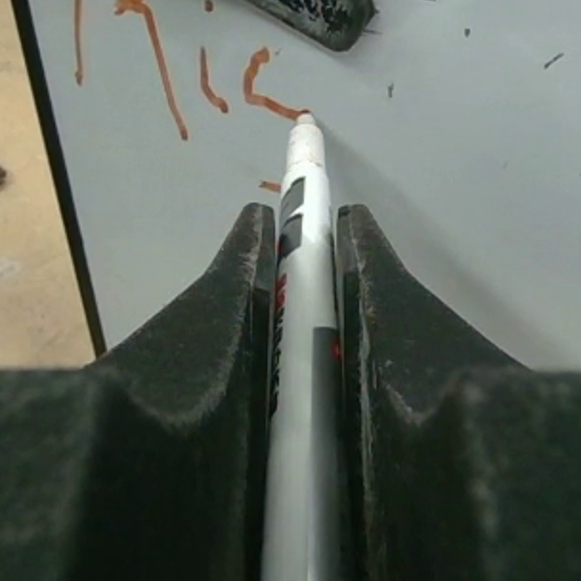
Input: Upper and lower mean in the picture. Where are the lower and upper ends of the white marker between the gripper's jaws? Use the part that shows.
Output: [302, 580] and [306, 113]
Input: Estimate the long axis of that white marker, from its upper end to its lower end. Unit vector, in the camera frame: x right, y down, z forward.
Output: (-0.02, 0.55, -0.84)
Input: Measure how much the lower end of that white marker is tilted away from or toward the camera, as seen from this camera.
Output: 60 degrees toward
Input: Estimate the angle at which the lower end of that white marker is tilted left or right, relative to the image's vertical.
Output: 0 degrees
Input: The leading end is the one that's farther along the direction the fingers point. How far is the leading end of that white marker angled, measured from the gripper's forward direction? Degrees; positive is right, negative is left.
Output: 0
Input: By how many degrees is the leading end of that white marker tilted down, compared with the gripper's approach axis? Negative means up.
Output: 24
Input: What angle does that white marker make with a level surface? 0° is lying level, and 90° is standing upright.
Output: 29 degrees
